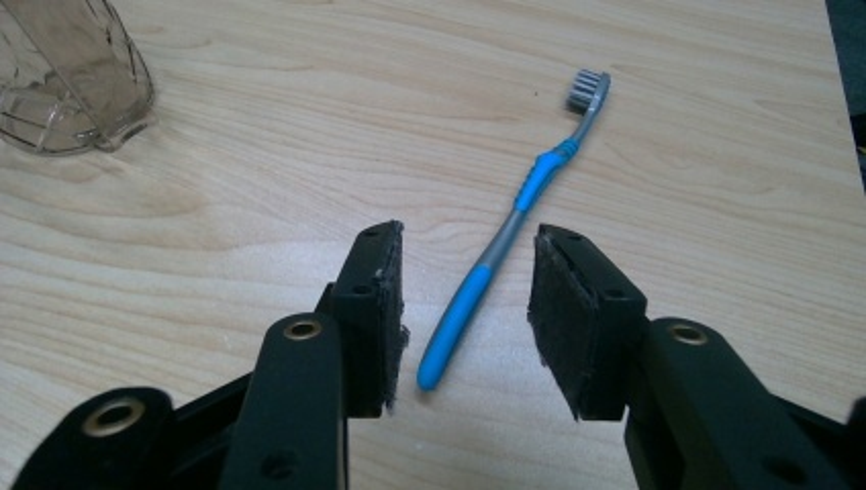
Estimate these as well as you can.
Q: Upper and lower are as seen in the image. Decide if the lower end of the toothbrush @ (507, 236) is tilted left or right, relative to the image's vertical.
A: left
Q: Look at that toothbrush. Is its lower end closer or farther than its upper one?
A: closer
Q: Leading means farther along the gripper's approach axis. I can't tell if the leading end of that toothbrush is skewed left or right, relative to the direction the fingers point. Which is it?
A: right
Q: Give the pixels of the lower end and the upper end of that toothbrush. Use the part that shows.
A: (412, 383) and (609, 75)
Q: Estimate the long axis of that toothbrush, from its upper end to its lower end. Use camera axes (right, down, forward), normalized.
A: [-0.53, 0.71, -0.47]
